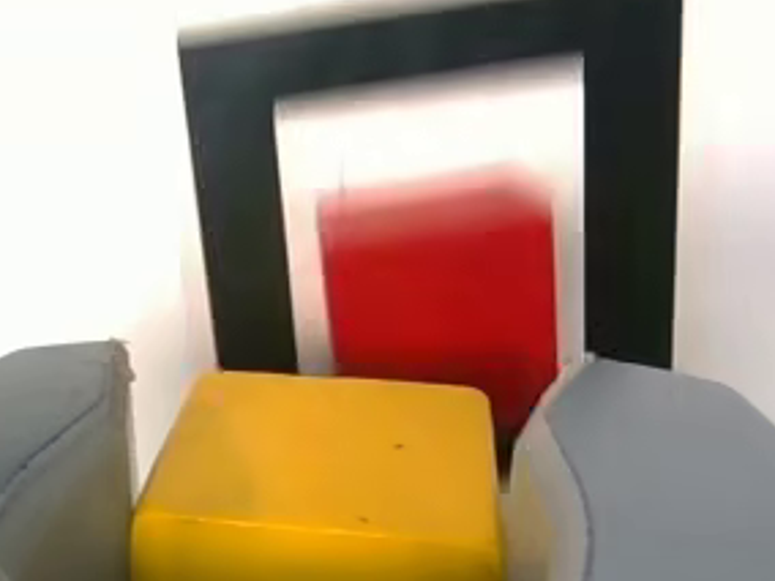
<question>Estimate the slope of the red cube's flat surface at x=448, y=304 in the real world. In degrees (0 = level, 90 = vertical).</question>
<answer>3°</answer>
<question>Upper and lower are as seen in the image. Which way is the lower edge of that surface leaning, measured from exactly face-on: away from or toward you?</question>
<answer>Away</answer>
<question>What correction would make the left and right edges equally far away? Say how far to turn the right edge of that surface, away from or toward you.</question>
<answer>Turn it toward me by 6°</answer>
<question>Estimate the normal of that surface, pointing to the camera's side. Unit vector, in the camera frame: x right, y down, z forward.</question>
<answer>(0.05, 0.27, -0.96)</answer>
